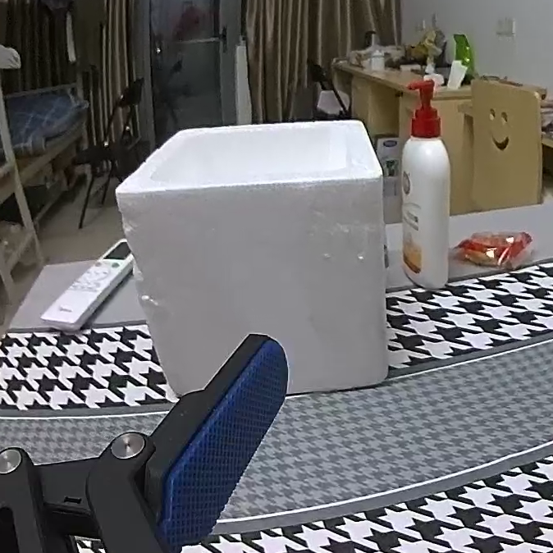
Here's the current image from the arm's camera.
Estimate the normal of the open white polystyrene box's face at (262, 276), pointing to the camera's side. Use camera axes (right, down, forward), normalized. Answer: (-0.06, 0.47, -0.88)
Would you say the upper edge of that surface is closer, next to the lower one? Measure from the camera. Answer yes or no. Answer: Yes
